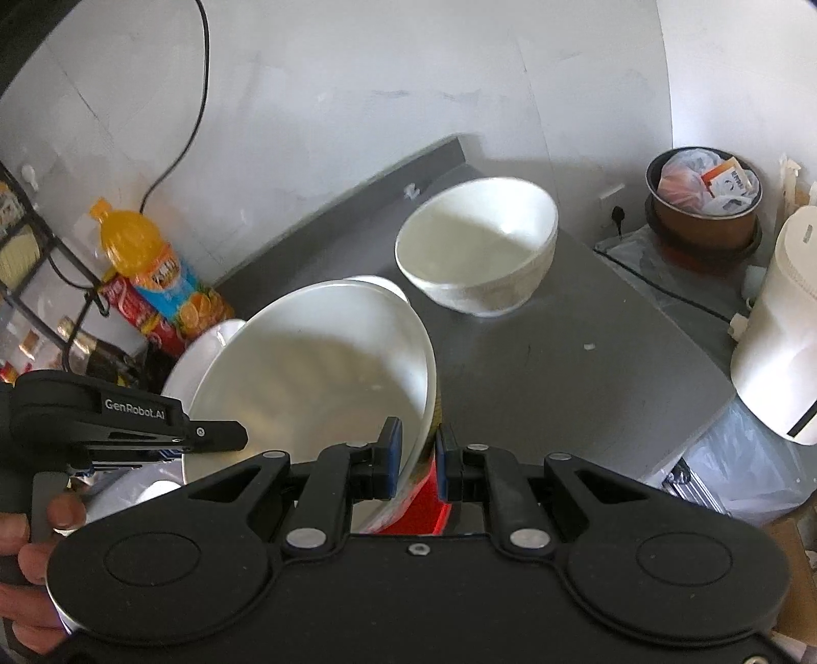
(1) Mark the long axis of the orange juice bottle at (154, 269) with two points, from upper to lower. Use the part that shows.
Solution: (96, 202) and (218, 333)
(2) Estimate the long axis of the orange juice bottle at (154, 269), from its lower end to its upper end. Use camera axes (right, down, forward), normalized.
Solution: (-0.44, -0.63, -0.64)
